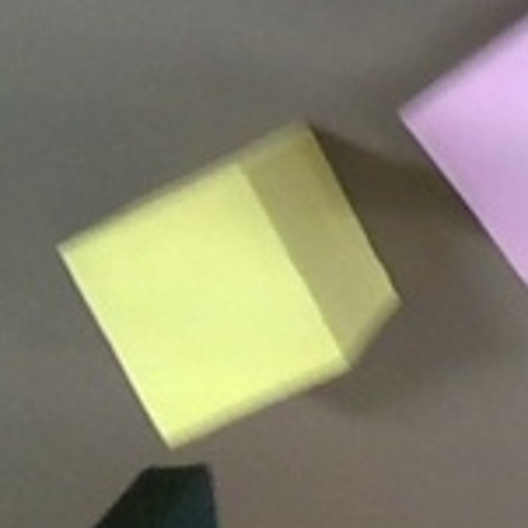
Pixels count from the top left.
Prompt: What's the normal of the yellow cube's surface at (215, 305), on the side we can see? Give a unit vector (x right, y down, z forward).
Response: x=-0.32, y=0.28, z=-0.91

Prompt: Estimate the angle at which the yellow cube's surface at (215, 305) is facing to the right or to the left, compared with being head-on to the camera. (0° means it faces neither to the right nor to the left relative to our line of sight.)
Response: 21° left

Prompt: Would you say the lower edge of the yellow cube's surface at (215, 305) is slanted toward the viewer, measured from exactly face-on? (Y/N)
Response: N

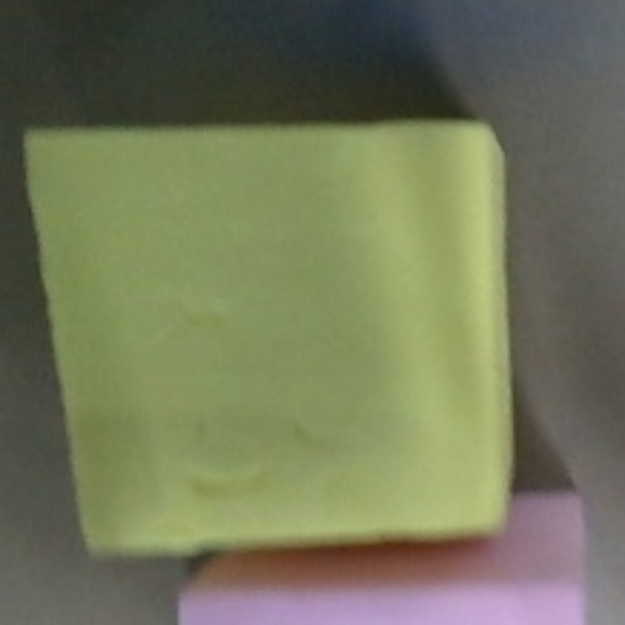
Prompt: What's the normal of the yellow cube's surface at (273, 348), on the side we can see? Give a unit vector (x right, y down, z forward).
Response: x=-0.19, y=0.05, z=-0.98

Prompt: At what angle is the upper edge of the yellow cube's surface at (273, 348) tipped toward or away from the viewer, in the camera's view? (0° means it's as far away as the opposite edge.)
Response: 5° toward

